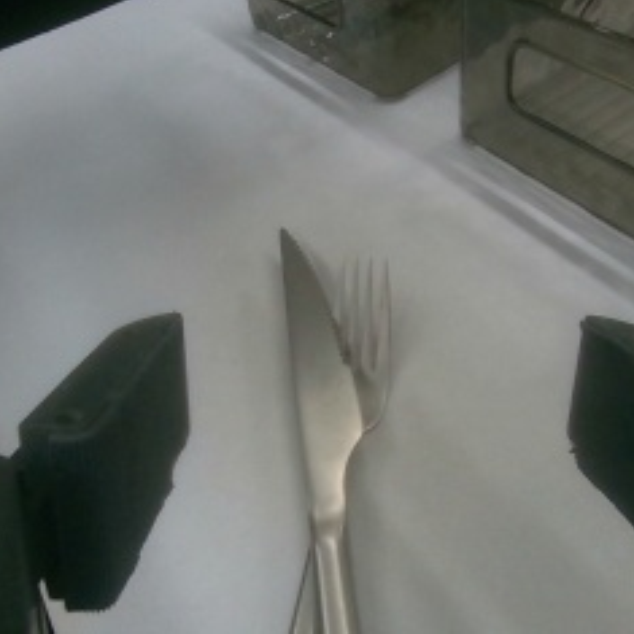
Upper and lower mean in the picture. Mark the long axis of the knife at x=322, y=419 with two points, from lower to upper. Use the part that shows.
x=344, y=633 and x=302, y=228
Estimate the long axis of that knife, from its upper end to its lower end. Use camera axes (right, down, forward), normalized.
x=0.09, y=0.80, z=-0.59
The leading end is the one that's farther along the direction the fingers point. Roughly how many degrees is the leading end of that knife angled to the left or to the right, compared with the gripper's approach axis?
to the left by 7 degrees
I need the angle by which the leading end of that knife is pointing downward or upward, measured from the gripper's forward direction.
upward by 35 degrees
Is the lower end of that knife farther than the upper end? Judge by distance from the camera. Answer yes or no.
no
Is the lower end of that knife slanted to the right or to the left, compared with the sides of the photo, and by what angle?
to the right by 6 degrees
